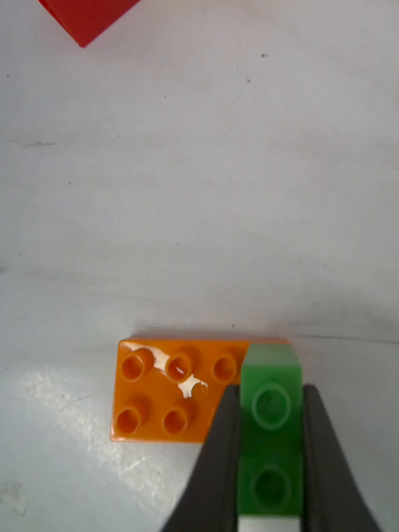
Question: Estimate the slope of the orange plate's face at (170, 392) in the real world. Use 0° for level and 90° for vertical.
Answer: 2 degrees

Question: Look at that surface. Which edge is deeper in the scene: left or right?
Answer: the left edge

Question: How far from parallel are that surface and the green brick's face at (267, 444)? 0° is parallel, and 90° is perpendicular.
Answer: 9 degrees

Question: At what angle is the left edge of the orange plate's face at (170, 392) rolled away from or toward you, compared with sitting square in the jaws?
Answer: away from me by 1 degree

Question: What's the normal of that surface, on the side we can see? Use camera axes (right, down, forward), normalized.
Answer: [-0.23, -0.07, -0.97]

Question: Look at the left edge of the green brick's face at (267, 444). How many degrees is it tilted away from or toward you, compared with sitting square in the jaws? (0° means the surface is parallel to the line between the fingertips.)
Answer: away from me by 3 degrees

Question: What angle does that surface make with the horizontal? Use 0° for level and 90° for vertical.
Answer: 9 degrees

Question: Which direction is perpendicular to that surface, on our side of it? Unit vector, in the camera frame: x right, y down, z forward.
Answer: [-0.25, -0.22, -0.94]

